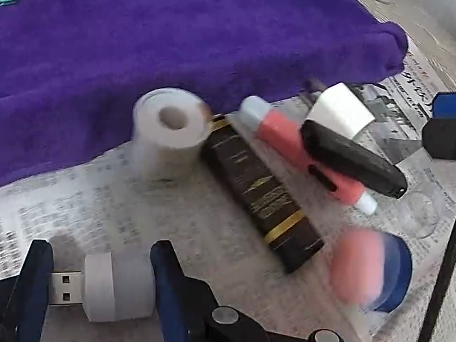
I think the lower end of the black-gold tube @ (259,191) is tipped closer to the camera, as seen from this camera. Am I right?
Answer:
Yes.
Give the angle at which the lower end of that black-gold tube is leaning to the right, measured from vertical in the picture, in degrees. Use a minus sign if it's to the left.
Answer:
39
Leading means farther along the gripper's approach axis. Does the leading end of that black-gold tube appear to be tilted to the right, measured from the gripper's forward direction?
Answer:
No.
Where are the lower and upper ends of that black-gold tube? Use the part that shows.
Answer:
(311,258) and (204,127)
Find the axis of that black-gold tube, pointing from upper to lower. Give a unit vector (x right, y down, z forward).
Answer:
(0.63, 0.73, -0.27)
